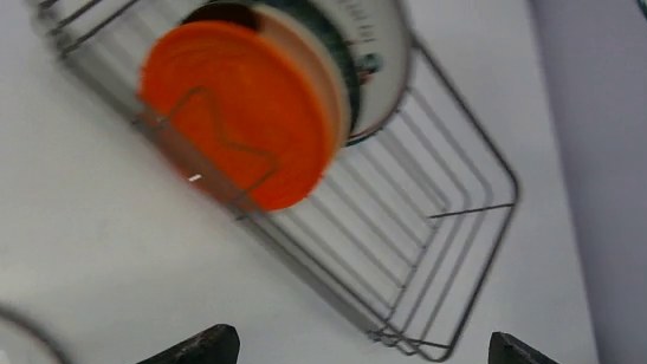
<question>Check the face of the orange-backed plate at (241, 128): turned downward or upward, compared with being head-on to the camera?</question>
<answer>Down</answer>
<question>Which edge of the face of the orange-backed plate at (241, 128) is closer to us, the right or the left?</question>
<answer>Right</answer>
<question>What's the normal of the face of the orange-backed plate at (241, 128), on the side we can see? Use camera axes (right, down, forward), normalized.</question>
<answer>[-0.18, 0.46, -0.87]</answer>
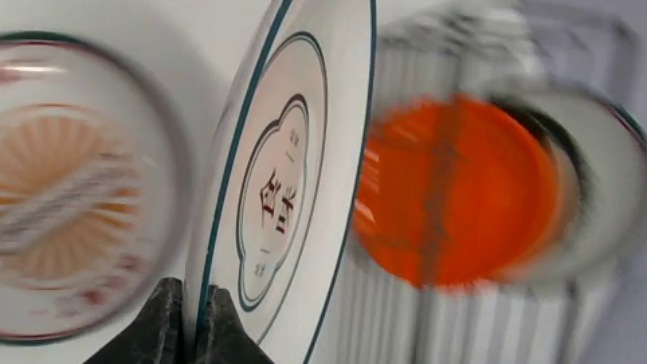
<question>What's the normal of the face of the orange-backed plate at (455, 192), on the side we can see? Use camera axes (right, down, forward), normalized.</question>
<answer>[-0.34, 0.13, -0.93]</answer>
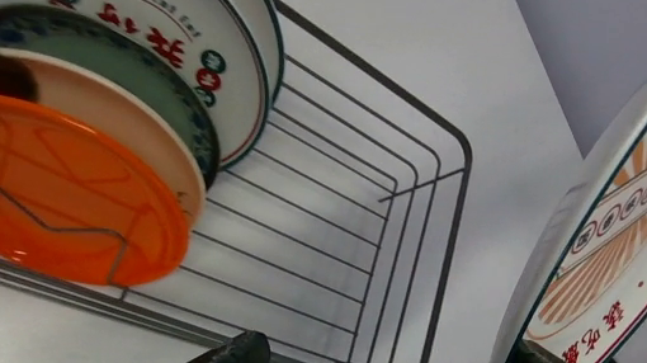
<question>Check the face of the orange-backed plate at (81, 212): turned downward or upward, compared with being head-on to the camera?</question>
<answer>Down</answer>
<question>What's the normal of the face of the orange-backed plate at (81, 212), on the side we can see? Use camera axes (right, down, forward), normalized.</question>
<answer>[0.06, 0.55, -0.83]</answer>
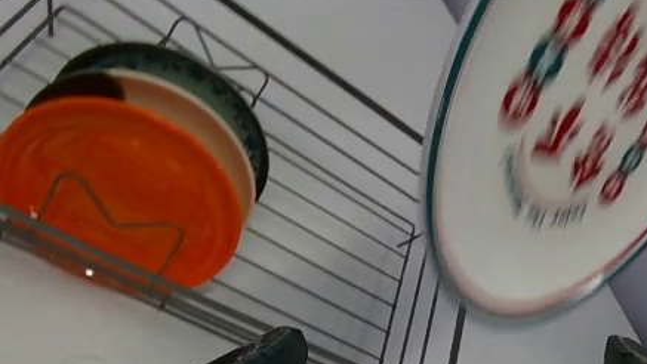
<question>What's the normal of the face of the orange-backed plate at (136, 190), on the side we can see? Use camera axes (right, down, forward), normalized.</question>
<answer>[-0.06, 0.46, -0.88]</answer>
